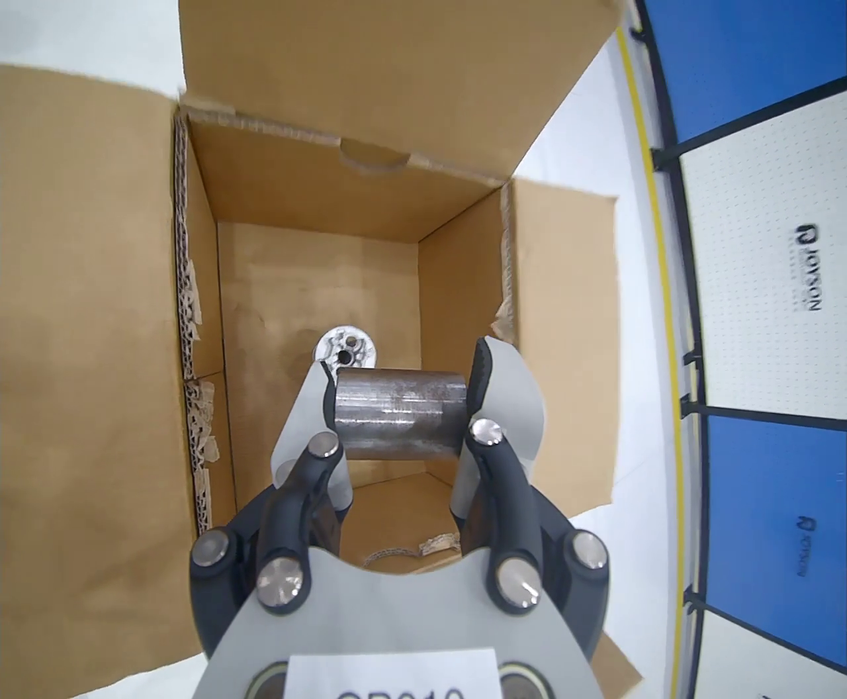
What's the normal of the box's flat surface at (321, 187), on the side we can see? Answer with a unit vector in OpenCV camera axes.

x=0.03, y=1.00, z=-0.01

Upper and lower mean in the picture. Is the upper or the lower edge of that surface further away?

the lower edge

